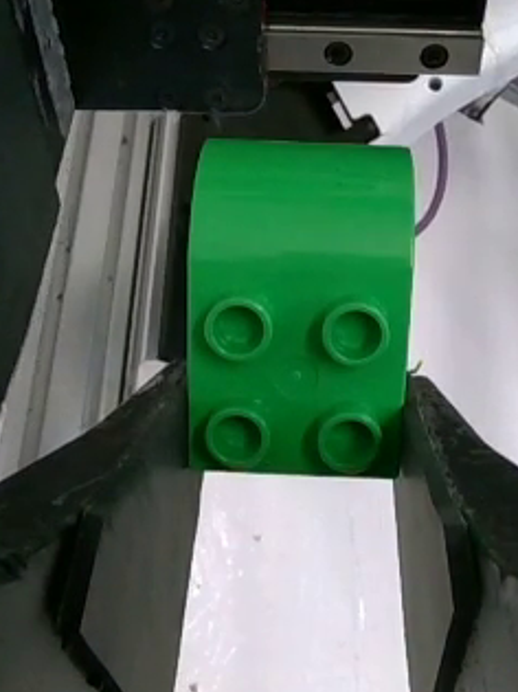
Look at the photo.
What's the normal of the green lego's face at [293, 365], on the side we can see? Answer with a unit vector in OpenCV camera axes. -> (-0.09, 0.29, -0.95)
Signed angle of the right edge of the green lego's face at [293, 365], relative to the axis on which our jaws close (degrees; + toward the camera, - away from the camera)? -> 0
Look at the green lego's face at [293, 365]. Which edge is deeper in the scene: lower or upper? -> lower
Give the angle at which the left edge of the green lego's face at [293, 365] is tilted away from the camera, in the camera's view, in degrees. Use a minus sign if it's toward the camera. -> 3
